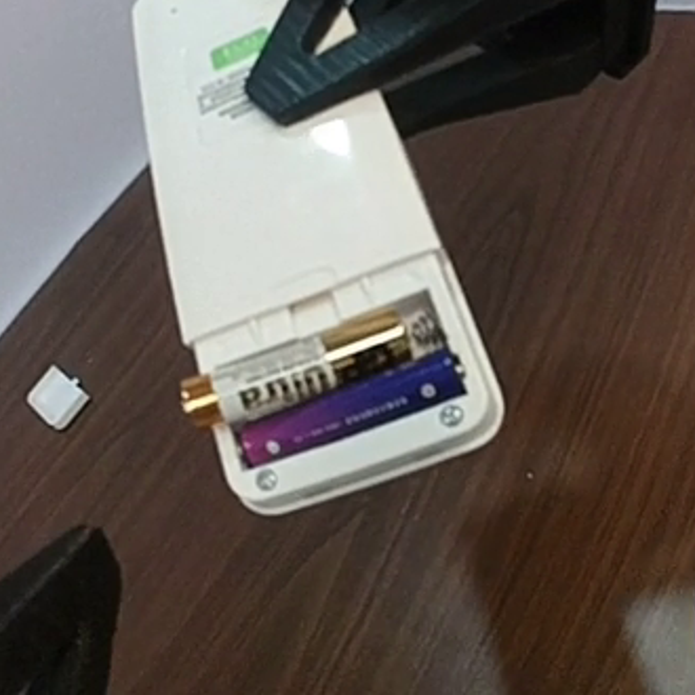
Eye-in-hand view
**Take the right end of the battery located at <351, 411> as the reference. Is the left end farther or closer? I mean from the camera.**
farther

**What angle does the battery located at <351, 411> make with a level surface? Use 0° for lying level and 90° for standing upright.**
2°

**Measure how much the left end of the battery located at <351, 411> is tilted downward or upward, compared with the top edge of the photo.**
downward by 20°

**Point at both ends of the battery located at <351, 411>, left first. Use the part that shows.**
<239, 450> and <462, 370>

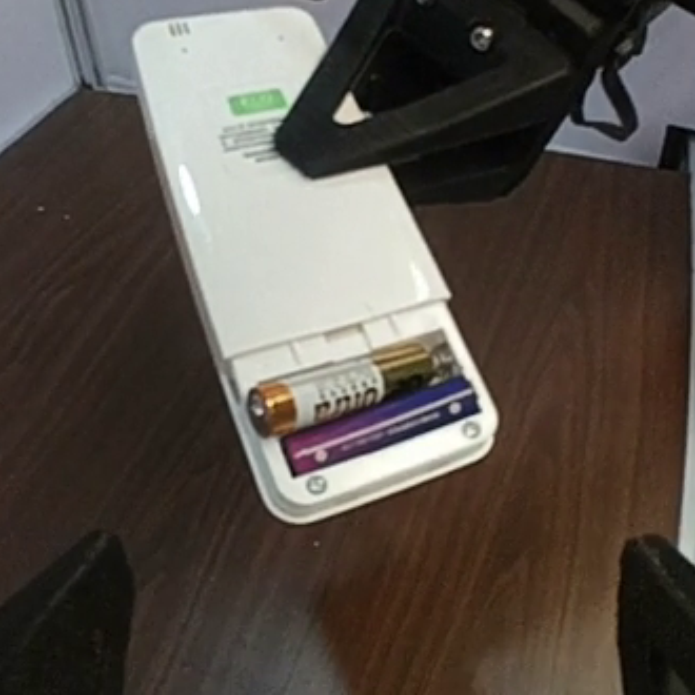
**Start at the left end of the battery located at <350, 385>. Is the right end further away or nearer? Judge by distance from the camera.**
further away

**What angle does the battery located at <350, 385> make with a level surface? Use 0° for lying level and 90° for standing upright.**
14°

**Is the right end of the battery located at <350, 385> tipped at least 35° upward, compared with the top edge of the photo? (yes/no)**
no

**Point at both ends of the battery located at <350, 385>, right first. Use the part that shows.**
<449, 350> and <250, 418>

